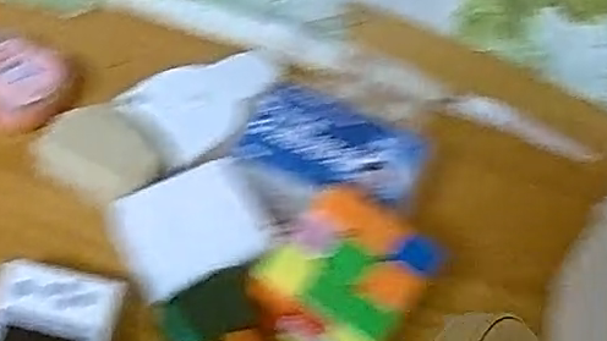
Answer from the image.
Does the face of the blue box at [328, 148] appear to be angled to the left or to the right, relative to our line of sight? to the right
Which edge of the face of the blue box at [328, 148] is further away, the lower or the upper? the upper edge
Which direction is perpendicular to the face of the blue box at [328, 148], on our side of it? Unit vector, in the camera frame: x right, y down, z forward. x=0.15, y=-0.57, z=-0.81
